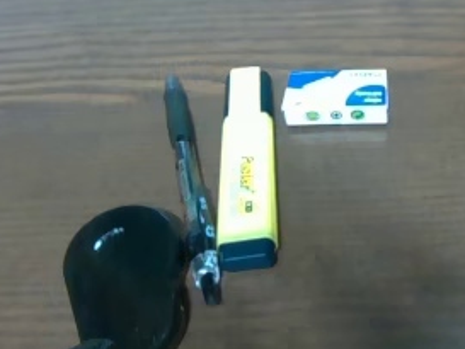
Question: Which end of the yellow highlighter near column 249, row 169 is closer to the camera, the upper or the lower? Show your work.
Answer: Ends: lower column 248, row 271; upper column 249, row 66
Axis, upper to lower (right, down, forward): [-0.02, 0.79, -0.61]
Result: lower

